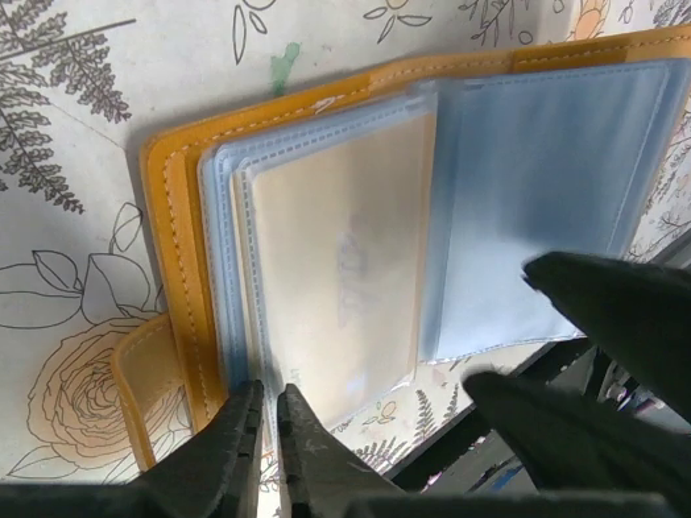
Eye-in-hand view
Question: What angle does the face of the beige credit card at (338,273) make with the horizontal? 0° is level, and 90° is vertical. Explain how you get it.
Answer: Normal (right, down, forward): x=0.68, y=0.36, z=-0.64
Up: x=0.68, y=0.38, z=-0.63
Result: 1 deg

